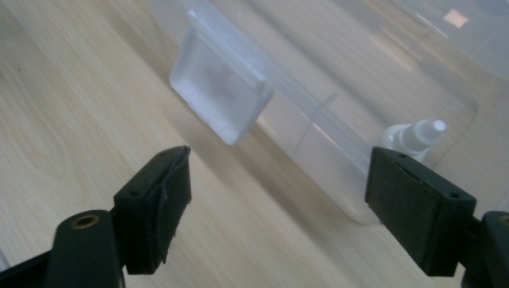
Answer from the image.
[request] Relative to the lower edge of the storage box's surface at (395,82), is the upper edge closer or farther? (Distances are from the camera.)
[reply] Farther.
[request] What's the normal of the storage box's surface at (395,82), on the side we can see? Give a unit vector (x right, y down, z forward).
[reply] (0.02, -0.30, -0.95)
